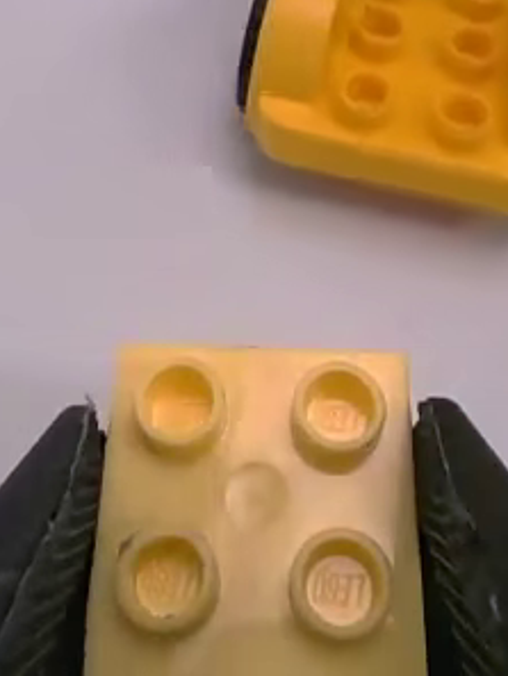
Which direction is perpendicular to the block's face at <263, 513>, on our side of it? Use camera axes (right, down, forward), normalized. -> x=-0.02, y=-0.36, z=-0.93
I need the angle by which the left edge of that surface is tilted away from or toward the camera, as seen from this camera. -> 0 degrees
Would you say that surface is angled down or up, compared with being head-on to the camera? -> up
